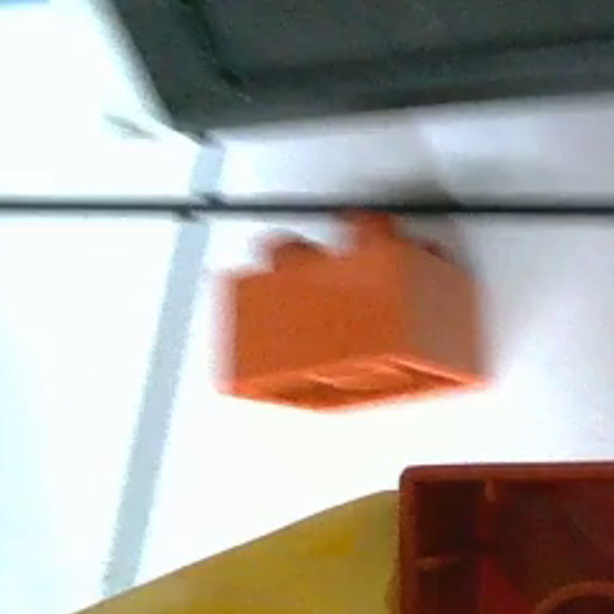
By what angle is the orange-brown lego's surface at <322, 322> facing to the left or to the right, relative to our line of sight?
33° to the left
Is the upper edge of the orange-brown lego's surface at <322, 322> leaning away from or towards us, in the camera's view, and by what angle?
14° away from us
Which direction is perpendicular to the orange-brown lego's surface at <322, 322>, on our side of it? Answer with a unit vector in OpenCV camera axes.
x=-0.54, y=-0.22, z=-0.81
